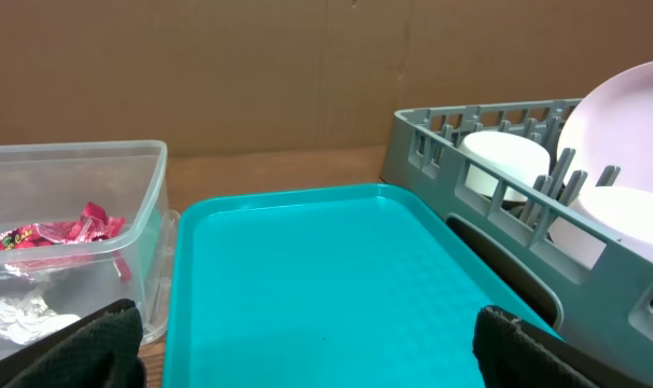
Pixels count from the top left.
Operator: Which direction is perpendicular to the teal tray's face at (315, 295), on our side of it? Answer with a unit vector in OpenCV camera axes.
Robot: x=0.06, y=-0.86, z=-0.50
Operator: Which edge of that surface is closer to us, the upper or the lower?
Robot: the lower edge
